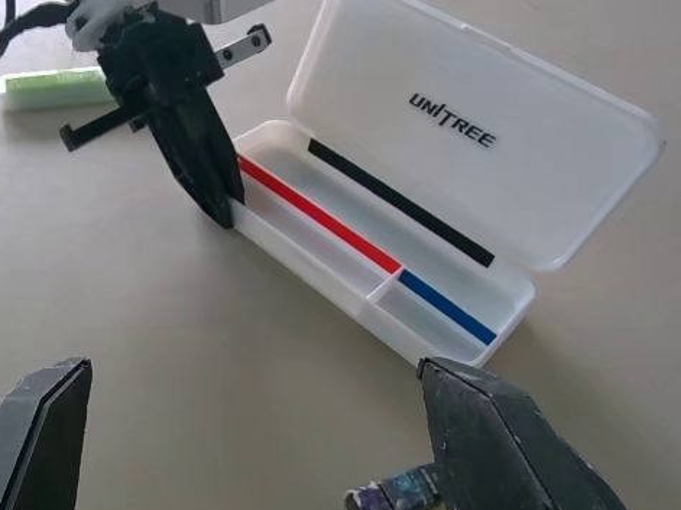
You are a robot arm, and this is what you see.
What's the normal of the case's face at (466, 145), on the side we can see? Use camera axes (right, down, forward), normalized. (-0.47, 0.25, -0.85)
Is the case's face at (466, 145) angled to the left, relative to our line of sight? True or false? true
